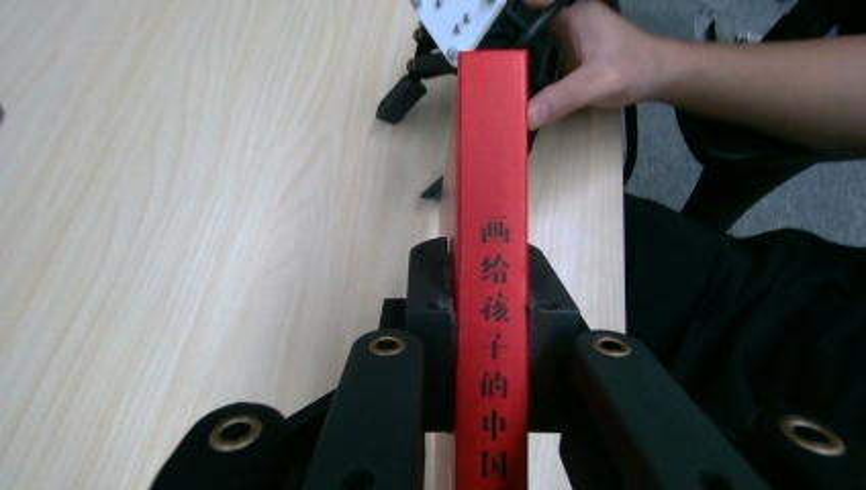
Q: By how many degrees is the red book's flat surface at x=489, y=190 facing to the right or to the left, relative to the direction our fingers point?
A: 0 deg
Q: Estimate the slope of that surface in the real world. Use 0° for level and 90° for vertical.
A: 18 deg
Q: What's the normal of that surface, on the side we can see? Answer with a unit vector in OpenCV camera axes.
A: x=0.00, y=-0.08, z=-1.00
